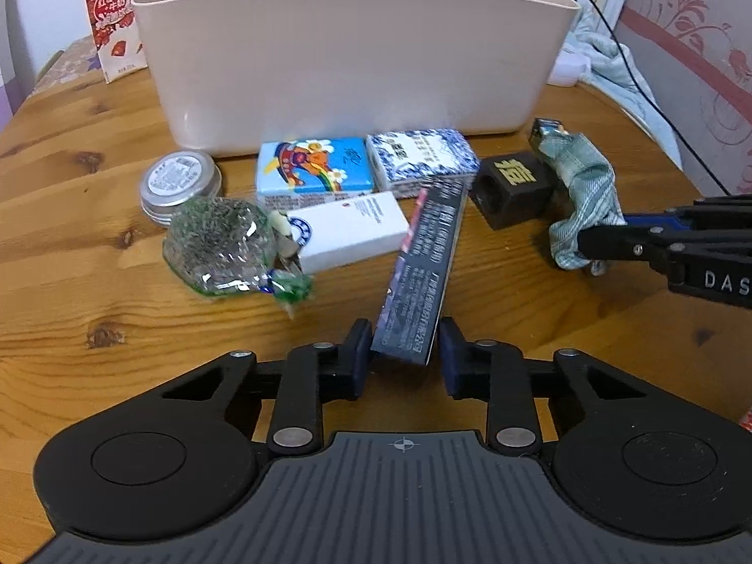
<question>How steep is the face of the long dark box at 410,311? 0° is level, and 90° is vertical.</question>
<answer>3 degrees</answer>
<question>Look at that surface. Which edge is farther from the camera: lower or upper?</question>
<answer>upper</answer>
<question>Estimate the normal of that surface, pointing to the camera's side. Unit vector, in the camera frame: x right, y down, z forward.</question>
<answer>(0.11, -0.55, -0.83)</answer>
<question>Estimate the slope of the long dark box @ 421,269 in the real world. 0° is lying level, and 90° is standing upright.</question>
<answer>7 degrees</answer>
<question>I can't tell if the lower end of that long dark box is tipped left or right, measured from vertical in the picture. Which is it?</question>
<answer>left</answer>
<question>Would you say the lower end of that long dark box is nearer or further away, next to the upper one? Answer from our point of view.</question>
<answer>nearer</answer>
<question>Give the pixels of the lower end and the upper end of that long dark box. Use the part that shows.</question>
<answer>398,361 and 444,177</answer>
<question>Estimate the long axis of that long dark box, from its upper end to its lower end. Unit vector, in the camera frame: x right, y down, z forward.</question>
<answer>(-0.26, 0.73, -0.63)</answer>
